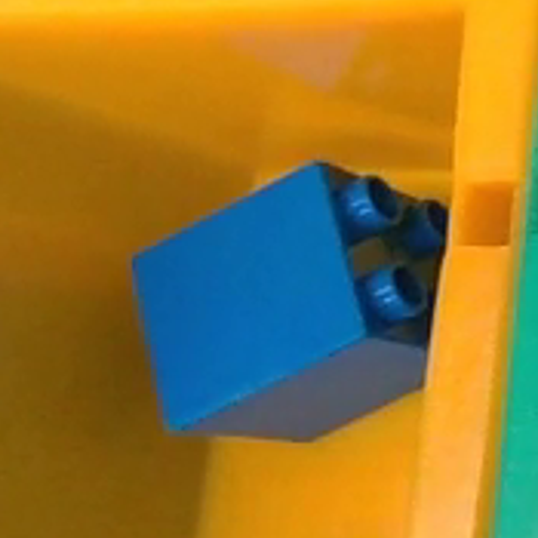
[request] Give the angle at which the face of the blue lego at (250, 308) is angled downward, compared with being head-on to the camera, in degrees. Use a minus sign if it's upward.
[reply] -11
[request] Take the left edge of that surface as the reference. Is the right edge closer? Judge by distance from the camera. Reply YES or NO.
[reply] YES
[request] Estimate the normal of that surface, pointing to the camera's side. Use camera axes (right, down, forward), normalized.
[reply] [-0.65, -0.17, -0.74]
